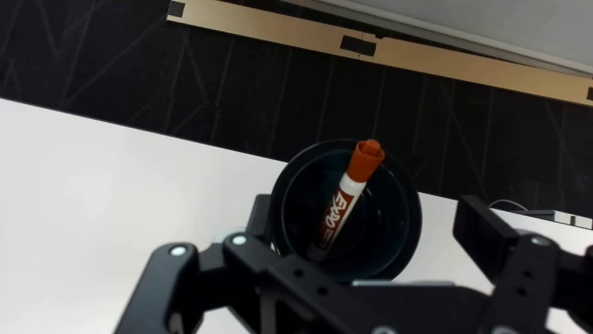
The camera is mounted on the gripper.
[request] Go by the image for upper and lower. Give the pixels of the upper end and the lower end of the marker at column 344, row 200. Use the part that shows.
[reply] column 375, row 140 and column 312, row 260
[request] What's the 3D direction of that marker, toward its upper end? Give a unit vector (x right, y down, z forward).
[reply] [0.27, -0.75, -0.61]
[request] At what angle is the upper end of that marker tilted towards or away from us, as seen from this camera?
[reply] towards by 41 degrees
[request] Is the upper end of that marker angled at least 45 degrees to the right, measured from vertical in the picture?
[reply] no
